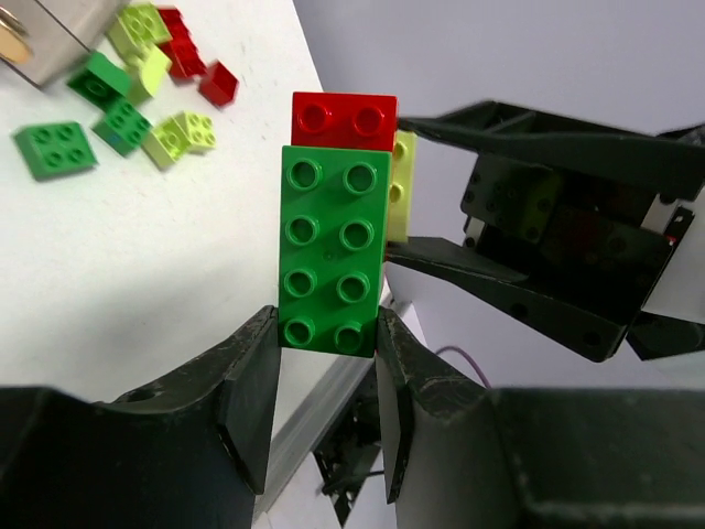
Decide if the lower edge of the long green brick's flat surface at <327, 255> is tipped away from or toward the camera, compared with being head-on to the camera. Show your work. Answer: Normal (right, down, forward): [-0.11, 0.20, -0.97]
Result: Away from the camera.
